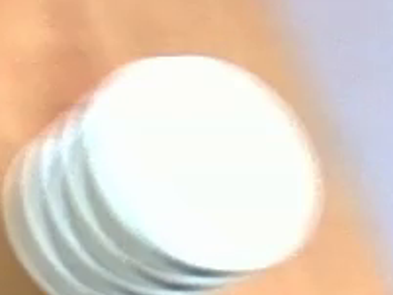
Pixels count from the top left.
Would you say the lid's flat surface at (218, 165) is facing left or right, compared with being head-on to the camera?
Right
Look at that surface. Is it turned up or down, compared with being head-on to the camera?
Up
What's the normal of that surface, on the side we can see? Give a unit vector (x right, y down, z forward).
x=0.67, y=-0.44, z=-0.59
